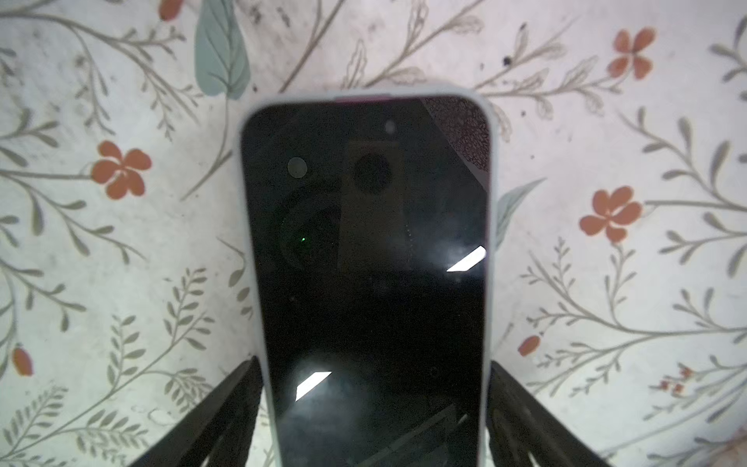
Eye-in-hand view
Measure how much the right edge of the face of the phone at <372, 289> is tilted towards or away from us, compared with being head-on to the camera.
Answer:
0°
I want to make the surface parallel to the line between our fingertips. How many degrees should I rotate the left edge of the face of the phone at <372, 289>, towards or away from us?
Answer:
Turn it 1° towards us
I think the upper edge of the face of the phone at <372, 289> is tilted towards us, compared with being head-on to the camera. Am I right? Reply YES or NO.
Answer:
YES
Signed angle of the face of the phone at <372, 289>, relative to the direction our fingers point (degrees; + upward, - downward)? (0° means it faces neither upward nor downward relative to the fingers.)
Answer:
16
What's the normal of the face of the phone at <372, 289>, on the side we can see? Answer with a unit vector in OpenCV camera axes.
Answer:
x=0.00, y=0.21, z=-0.98
